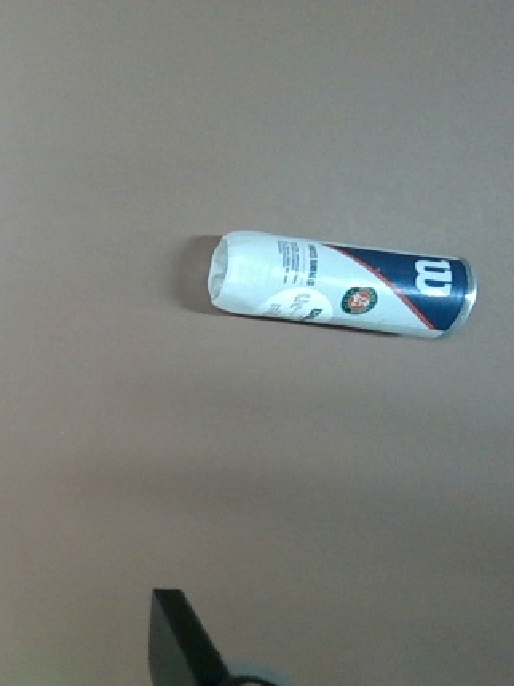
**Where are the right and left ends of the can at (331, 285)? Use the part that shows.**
(472, 307) and (210, 266)

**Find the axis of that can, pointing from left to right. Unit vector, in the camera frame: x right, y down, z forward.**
[0.93, 0.17, 0.31]

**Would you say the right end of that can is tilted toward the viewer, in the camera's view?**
No.

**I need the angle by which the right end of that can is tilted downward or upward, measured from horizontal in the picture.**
Down by 9 degrees.

